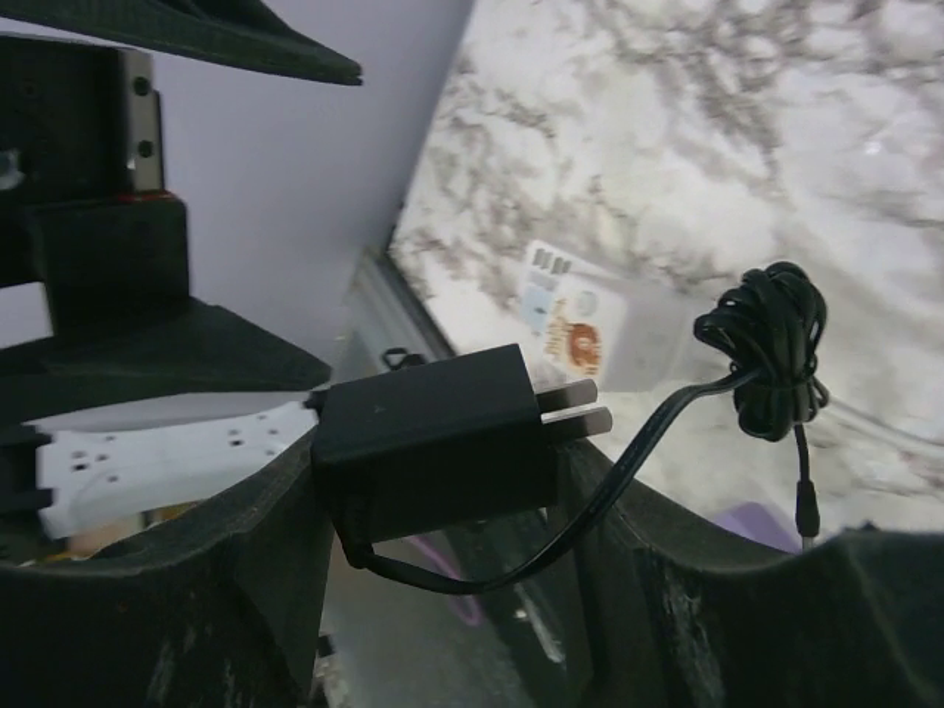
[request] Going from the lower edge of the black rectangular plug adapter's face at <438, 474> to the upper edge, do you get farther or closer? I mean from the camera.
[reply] closer
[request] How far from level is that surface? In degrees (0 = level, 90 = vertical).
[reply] 64°
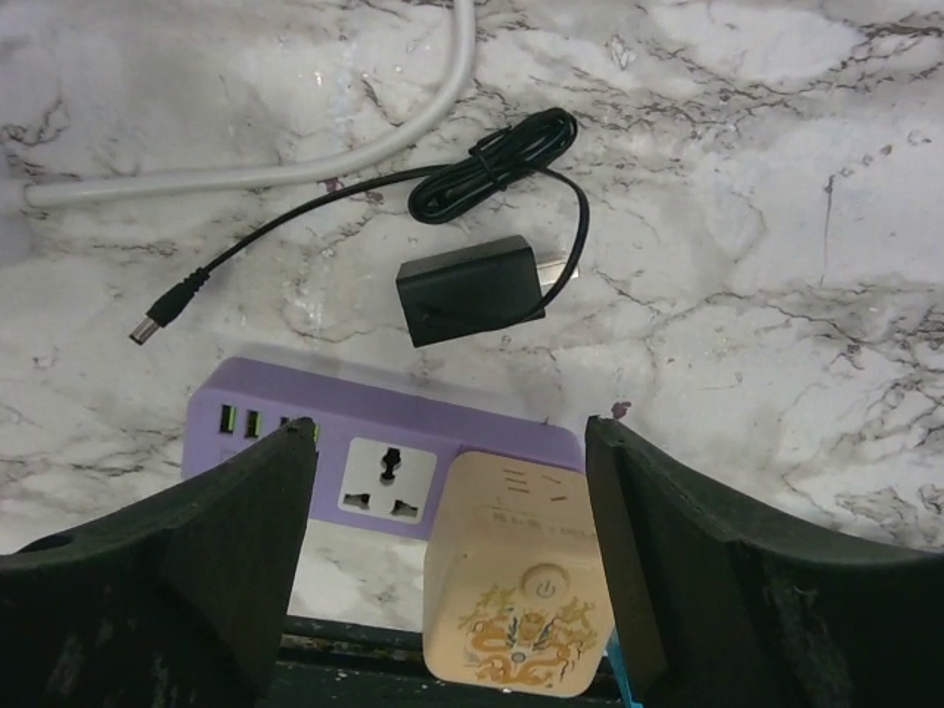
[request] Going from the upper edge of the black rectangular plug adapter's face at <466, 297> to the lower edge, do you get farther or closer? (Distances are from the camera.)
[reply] farther
